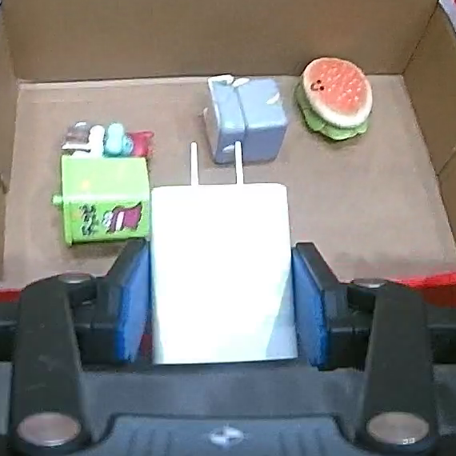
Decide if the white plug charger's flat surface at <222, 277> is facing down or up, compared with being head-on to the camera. up
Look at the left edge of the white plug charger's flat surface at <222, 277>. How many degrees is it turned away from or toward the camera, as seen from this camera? 1 degree toward
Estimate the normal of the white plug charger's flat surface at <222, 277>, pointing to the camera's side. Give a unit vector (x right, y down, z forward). [0.02, -0.22, -0.97]
